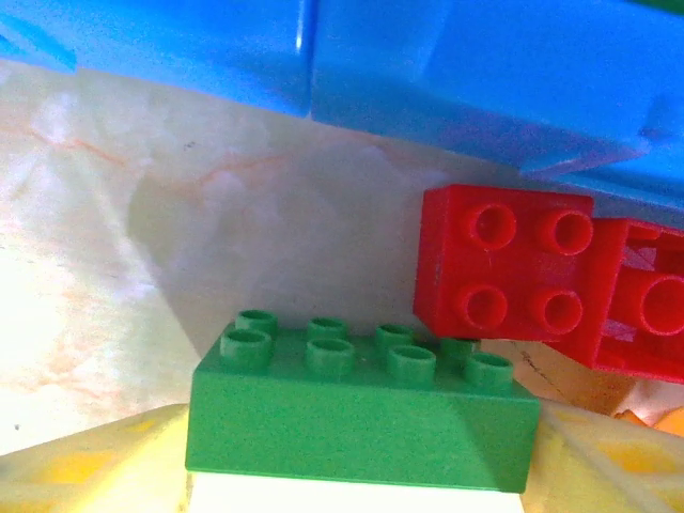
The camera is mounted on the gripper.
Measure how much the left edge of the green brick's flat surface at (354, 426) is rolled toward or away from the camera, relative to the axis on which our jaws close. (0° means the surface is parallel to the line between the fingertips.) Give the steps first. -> Normal (right, down, forward): x=0.04, y=0.06, z=-1.00
Line between the fingertips: x=1.00, y=-0.03, z=-0.02
Result: Toward by 3 degrees.
